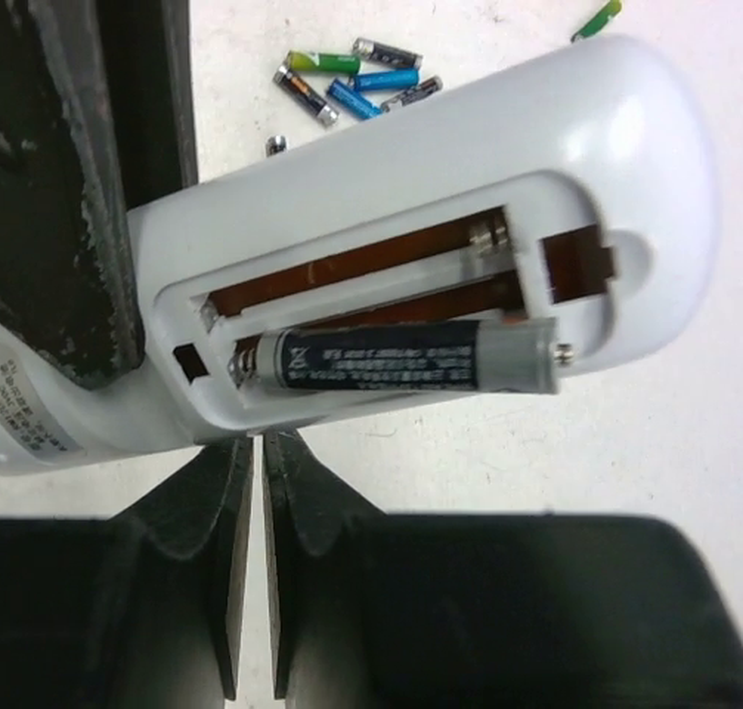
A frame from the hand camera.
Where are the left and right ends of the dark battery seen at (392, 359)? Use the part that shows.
(232, 365) and (570, 352)
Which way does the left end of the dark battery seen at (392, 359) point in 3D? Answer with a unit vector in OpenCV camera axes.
[-0.93, 0.04, 0.36]
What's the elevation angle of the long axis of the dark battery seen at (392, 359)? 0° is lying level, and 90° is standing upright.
47°
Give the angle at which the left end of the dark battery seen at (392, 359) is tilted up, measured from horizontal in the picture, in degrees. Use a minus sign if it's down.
-2
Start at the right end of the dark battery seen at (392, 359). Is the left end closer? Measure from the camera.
no
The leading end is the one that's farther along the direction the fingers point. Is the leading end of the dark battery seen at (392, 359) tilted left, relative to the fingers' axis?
yes
